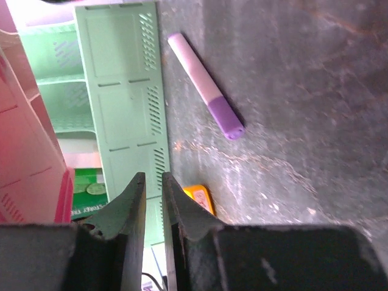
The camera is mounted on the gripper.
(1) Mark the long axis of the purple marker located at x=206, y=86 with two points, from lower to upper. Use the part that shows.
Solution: x=238, y=138 and x=173, y=33
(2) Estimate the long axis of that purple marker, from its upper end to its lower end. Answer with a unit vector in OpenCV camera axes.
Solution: x=0.36, y=0.75, z=-0.56
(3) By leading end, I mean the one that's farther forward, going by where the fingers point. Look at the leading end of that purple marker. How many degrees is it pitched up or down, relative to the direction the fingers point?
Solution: 1 degree up
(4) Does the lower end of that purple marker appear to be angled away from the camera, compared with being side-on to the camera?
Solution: no
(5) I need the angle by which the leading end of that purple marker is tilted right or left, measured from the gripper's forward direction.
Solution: 16 degrees left
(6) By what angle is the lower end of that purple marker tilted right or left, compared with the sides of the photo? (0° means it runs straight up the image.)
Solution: 32 degrees right
